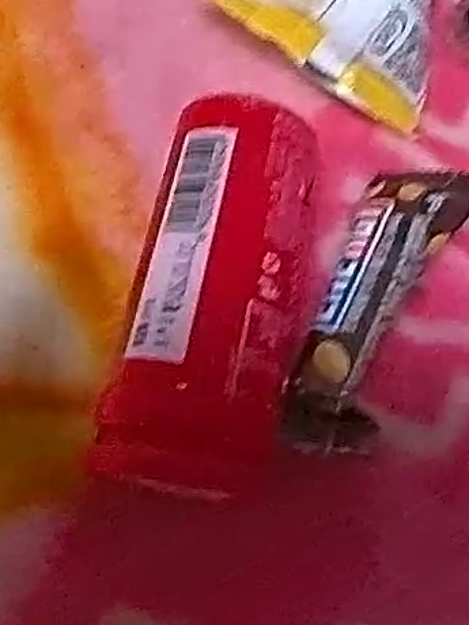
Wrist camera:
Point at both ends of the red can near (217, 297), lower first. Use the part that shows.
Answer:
(184, 495) and (251, 96)
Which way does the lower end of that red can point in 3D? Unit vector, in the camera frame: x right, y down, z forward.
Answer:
[-0.14, 0.90, -0.41]
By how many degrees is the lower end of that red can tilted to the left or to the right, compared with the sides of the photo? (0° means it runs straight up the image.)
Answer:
9 deg left
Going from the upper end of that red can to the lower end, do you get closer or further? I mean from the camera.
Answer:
Closer
